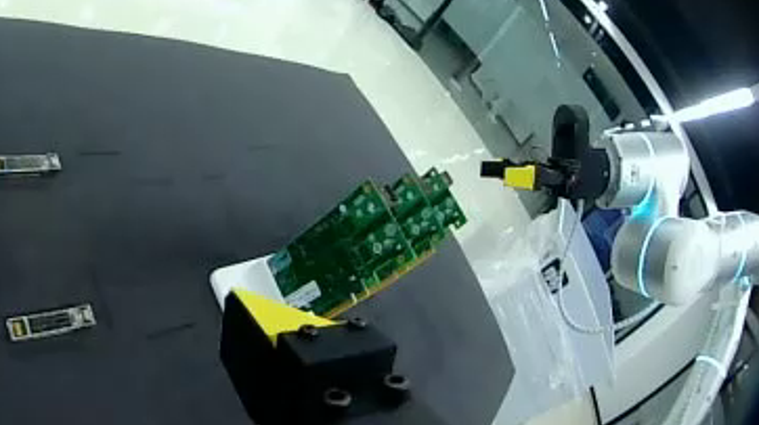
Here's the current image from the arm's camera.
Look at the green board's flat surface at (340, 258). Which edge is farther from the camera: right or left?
The left edge.

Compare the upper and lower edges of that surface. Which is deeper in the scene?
The lower edge.

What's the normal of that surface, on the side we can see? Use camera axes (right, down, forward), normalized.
[-0.40, 0.13, -0.91]

